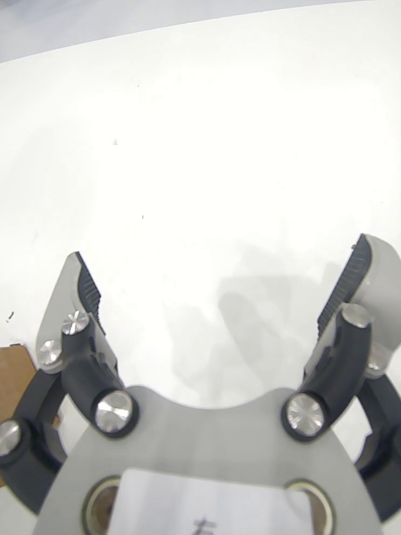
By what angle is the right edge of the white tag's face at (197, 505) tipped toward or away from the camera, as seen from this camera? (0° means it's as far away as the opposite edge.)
0 degrees

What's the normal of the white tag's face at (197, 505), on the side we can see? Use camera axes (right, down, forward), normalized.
x=0.01, y=-0.69, z=-0.73

